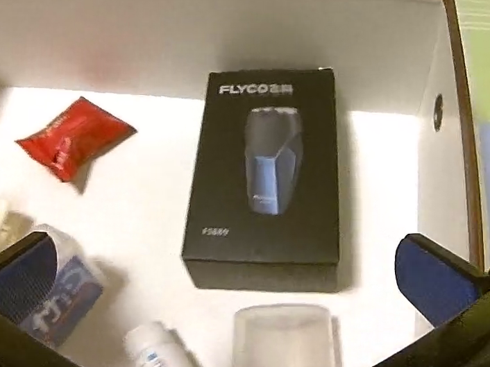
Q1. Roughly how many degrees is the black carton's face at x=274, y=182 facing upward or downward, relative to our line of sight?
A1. 30 degrees up

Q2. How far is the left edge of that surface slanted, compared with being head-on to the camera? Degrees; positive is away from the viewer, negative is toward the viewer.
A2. 4

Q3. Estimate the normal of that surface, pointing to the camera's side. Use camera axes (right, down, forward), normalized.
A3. x=-0.10, y=-0.50, z=-0.86

